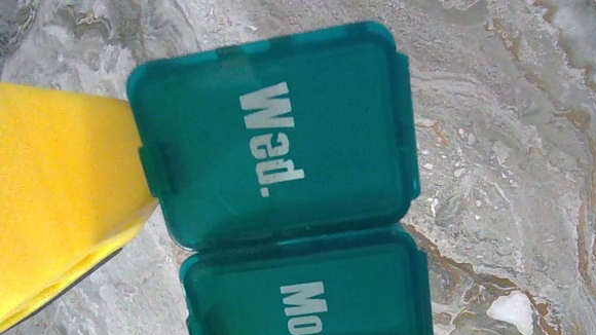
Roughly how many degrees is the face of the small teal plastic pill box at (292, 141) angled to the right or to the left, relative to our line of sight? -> 9° to the left
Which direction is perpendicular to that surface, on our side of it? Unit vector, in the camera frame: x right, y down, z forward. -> x=-0.14, y=0.08, z=-0.99
